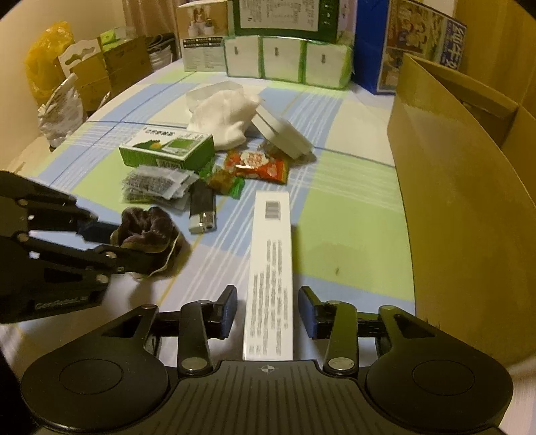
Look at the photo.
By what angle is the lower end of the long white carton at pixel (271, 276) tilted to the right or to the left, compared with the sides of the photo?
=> left by 2 deg
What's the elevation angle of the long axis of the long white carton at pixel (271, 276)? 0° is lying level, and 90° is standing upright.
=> 3 deg
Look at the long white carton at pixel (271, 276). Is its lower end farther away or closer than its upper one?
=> closer
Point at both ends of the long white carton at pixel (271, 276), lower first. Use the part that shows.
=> (268, 361) and (274, 191)
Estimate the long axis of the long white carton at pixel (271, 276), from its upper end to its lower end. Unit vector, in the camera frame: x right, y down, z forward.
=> [-0.04, 0.73, -0.68]
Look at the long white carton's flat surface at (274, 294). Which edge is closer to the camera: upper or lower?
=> lower
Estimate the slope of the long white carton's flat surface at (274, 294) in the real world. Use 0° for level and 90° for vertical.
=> 2 deg
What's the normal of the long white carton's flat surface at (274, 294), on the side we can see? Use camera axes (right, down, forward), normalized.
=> [-0.01, -0.68, -0.74]
